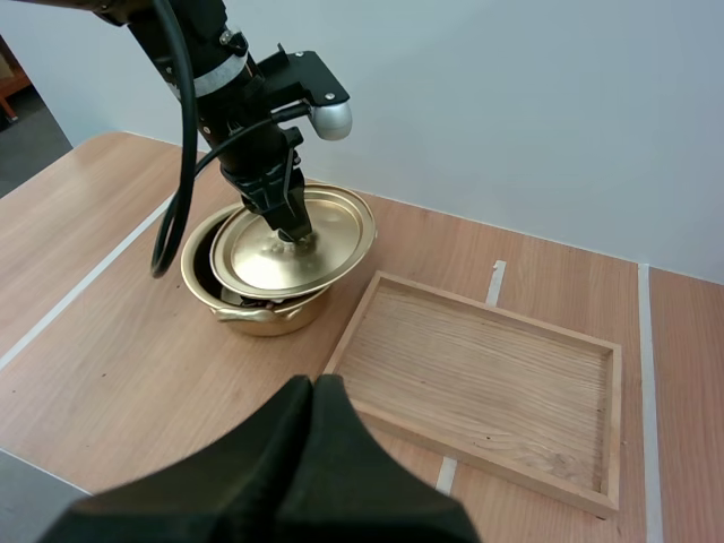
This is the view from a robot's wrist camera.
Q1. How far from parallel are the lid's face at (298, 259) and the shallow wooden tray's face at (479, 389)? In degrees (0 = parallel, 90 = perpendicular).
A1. 3 deg.

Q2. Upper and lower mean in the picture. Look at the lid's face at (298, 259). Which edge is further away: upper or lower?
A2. Upper.

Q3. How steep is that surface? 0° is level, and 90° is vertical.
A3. 4 deg.

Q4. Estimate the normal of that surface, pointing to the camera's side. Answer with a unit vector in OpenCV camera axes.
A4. x=-0.06, y=-0.65, z=-0.75

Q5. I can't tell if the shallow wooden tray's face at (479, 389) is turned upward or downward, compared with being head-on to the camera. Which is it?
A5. Up.

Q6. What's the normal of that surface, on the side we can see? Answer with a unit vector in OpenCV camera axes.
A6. x=0.00, y=-0.66, z=-0.75

